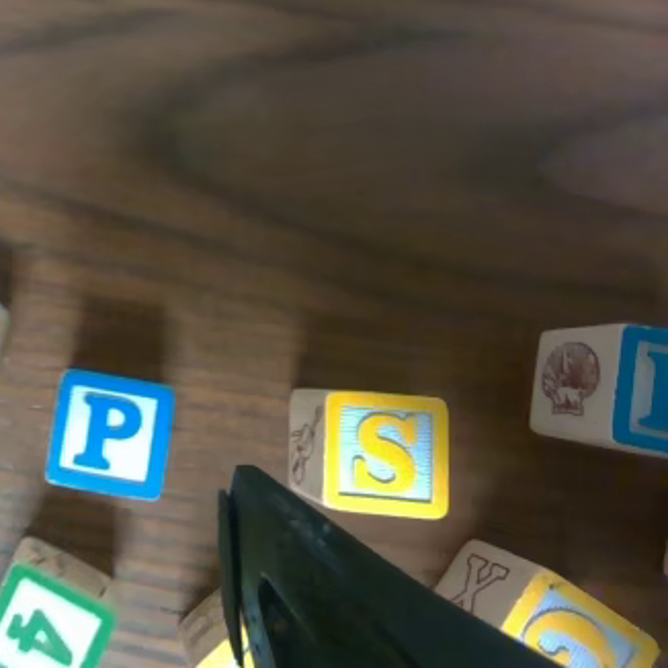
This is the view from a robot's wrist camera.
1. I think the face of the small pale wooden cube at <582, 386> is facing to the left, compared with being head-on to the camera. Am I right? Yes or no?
yes
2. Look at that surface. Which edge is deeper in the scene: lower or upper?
upper
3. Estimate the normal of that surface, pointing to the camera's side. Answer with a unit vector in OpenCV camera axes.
[-0.93, -0.17, -0.32]
